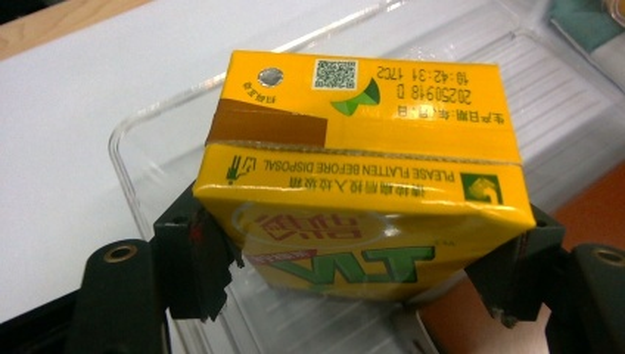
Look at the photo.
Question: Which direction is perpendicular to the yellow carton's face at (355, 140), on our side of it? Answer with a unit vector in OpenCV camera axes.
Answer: (-0.03, -0.43, -0.90)

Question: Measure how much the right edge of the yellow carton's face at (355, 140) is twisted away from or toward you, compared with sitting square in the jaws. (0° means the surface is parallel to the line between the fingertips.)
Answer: toward by 2°

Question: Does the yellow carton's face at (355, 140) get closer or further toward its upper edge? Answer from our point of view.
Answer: further

